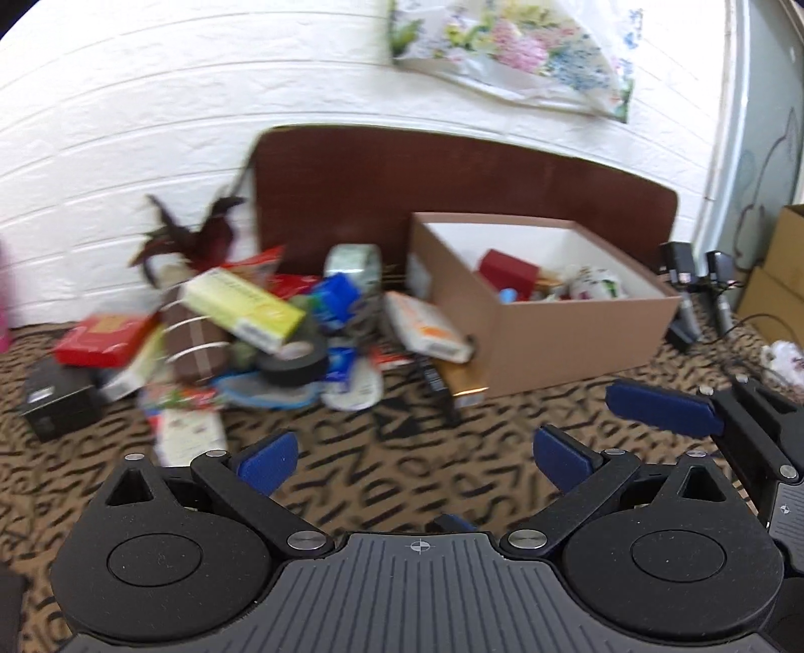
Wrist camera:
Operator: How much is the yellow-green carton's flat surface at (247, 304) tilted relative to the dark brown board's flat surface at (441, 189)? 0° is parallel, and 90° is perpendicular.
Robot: 84 degrees
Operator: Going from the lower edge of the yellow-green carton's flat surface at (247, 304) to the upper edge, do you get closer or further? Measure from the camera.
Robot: further
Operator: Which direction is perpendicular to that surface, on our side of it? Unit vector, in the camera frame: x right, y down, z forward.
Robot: [0.46, -0.77, -0.43]
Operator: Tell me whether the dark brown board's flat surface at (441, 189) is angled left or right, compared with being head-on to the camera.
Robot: right
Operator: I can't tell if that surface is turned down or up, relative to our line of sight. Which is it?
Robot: down
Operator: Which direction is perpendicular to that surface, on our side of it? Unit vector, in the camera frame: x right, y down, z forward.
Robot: [0.27, 0.48, -0.83]
